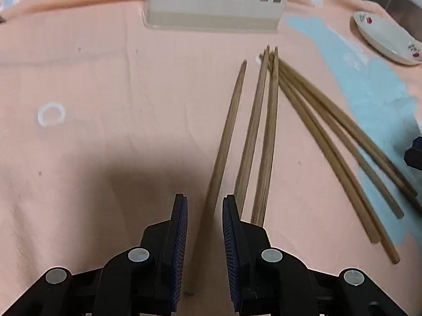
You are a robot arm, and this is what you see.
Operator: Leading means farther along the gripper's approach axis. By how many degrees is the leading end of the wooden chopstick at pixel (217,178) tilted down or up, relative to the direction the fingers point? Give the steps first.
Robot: Ends: upper (244,60); lower (187,294)
Axis, lower to upper (right, down, forward): x=0.21, y=-0.77, z=0.61
Fingers: x=-0.04, y=-0.35, z=0.94
Result: up by 32°
